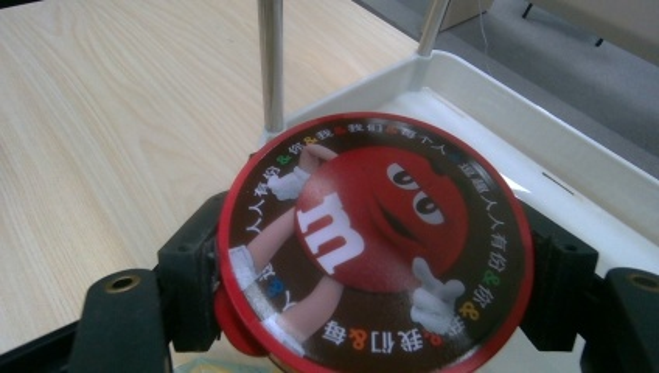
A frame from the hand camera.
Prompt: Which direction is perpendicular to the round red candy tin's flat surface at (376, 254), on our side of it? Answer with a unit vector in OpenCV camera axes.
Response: (0.05, -0.54, -0.84)

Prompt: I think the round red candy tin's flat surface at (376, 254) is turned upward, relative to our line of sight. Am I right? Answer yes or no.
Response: yes

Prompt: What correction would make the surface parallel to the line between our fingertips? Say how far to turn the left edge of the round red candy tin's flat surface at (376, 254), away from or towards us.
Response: turn it 2 deg away from us

